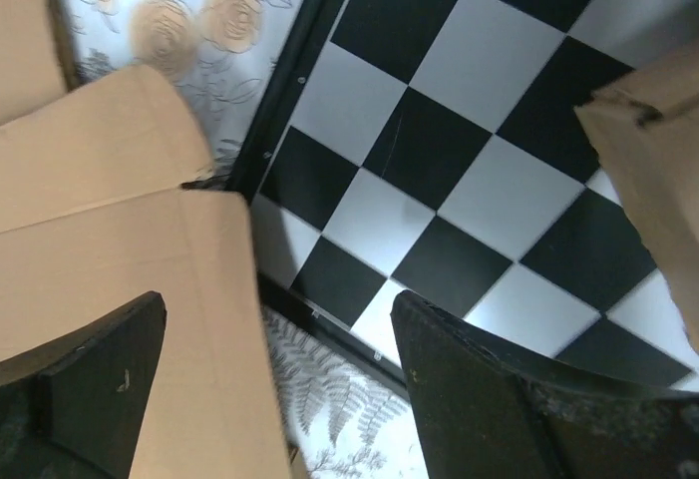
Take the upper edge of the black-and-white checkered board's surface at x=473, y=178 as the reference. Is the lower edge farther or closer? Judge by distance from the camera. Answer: Farther.
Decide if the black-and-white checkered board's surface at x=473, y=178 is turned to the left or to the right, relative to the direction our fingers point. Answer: To the left.
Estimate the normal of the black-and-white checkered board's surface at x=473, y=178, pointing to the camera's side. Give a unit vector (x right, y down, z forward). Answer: x=-0.26, y=0.35, z=-0.90
